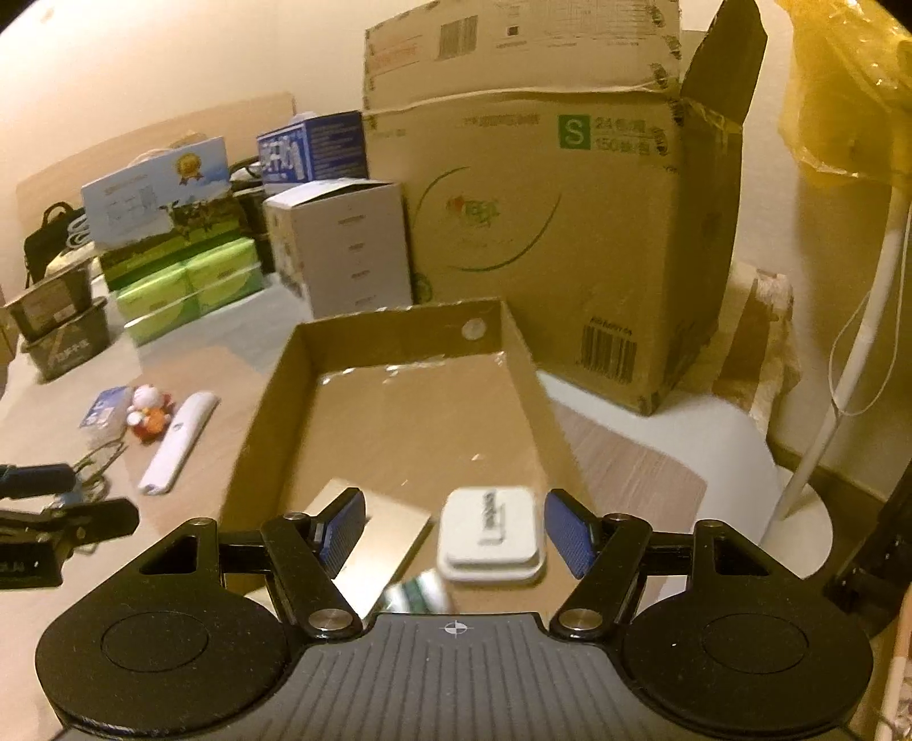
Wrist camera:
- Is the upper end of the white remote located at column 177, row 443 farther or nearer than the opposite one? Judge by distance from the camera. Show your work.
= Ends: upper column 208, row 390; lower column 149, row 498
Axis, lower to upper (right, down, forward): (-0.02, -0.59, 0.80)
Result: Farther.
